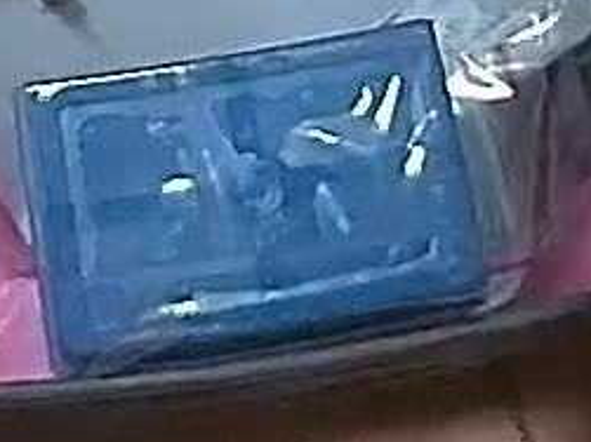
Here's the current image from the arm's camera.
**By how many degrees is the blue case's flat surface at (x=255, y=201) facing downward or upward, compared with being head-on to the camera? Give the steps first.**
Normal (right, down, forward): (0.13, -0.03, -0.99)
Result: Upward by 2°

